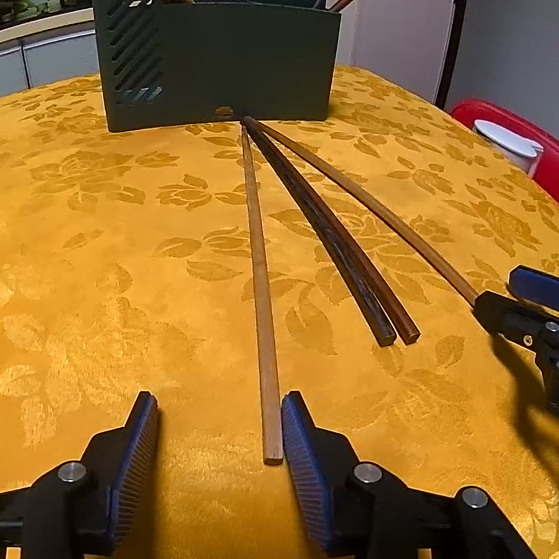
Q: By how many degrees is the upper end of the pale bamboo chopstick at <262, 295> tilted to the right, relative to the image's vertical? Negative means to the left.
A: -5
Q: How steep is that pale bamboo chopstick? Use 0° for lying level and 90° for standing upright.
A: 0 degrees
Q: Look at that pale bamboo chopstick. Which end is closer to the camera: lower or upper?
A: lower
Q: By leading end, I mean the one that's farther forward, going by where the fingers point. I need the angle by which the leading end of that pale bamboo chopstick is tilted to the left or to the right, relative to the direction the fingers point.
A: 2 degrees right
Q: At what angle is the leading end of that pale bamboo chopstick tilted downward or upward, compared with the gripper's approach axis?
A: 34 degrees up
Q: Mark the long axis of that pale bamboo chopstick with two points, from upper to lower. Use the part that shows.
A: <243, 126> and <273, 464>
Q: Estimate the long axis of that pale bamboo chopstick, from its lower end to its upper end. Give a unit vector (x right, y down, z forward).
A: [-0.10, -0.70, 0.71]
